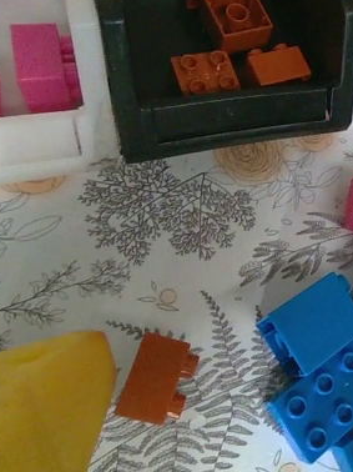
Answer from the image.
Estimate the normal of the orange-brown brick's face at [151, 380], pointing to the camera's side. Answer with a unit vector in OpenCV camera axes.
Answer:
x=0.01, y=-0.29, z=-0.96
